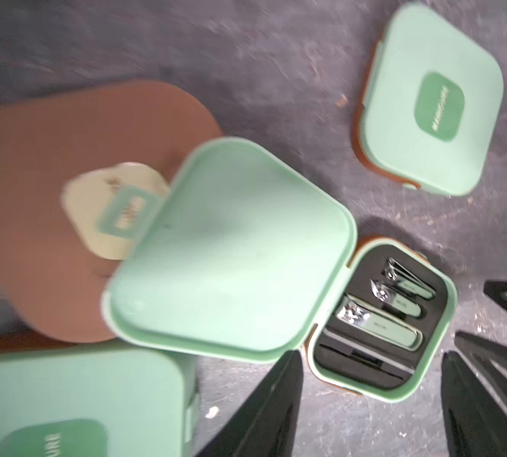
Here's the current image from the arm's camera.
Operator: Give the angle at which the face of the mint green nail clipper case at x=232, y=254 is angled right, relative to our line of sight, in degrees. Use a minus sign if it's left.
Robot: 1
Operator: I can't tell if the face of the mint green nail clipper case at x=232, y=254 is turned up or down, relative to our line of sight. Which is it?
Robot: down
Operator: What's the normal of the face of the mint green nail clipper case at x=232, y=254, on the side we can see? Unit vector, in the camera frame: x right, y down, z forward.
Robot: [0.08, 0.20, -0.98]
